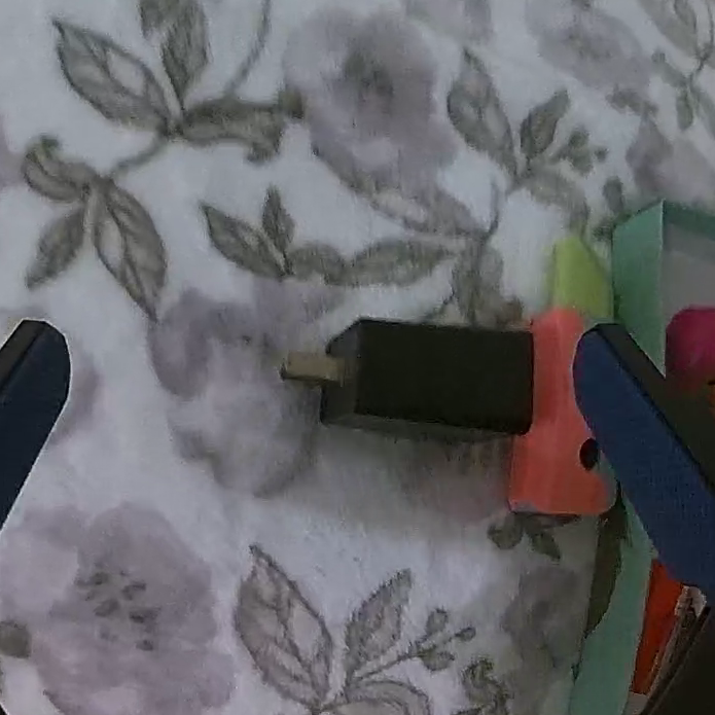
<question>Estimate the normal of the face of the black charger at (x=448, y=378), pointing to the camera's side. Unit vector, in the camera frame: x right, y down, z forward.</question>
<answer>[0.23, -0.14, -0.96]</answer>
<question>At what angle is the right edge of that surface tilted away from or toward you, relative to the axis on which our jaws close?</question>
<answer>away by 9 degrees</answer>
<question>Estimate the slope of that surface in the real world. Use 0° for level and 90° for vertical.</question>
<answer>6 degrees</answer>
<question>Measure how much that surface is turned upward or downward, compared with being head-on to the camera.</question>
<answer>up by 7 degrees</answer>
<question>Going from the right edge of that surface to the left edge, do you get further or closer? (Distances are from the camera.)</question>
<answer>closer</answer>
